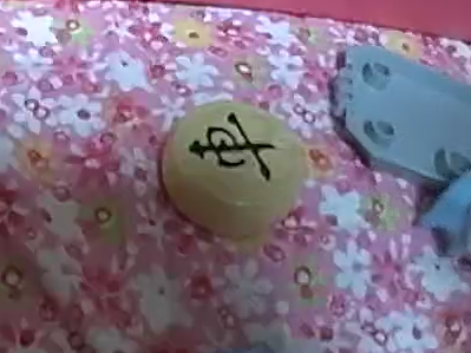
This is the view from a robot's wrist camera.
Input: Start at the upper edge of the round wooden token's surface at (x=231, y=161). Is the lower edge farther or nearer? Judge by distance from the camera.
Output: Nearer
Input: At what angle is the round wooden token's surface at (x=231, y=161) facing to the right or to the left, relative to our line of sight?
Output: Right by 16°
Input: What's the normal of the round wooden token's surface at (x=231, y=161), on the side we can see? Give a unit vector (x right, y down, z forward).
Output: (0.23, -0.57, -0.79)
